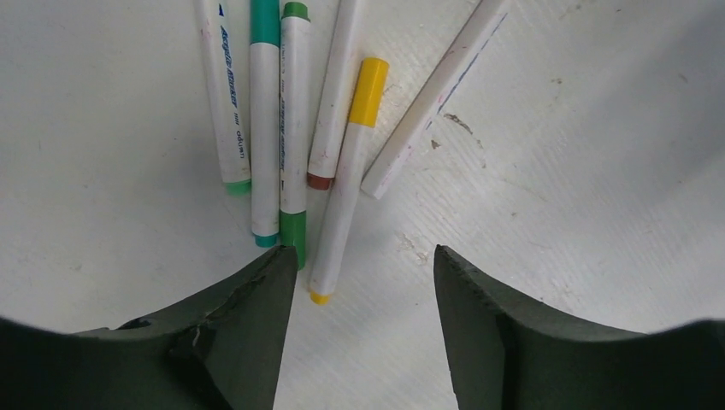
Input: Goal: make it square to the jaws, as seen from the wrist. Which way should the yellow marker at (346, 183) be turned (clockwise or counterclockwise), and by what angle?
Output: Turn it 17 deg counterclockwise.
